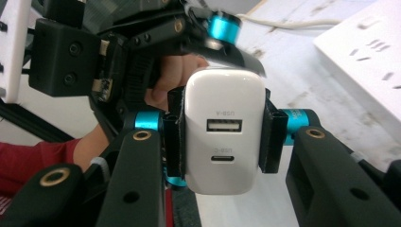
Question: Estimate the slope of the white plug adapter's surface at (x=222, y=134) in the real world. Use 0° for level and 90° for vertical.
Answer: 68 deg

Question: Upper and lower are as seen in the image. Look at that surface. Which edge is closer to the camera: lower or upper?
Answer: the upper edge

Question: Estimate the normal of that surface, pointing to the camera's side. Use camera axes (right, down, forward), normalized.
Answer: (-0.01, 0.21, -0.98)

